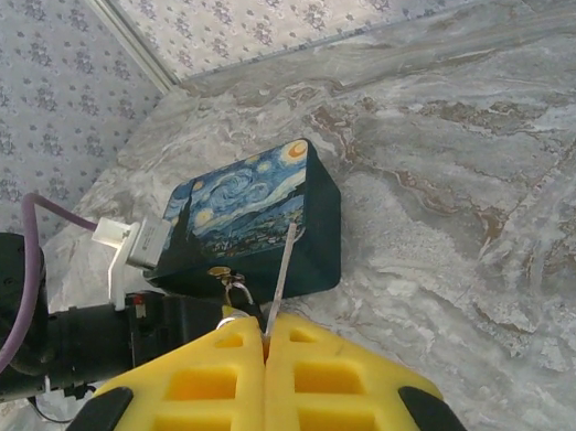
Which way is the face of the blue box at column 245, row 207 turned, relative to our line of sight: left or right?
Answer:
Left.
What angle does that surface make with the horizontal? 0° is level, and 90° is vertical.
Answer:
1 deg.
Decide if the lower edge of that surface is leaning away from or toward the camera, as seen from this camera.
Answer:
Toward.
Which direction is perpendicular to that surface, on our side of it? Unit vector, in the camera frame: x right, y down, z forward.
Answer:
x=-0.48, y=-0.59, z=-0.64
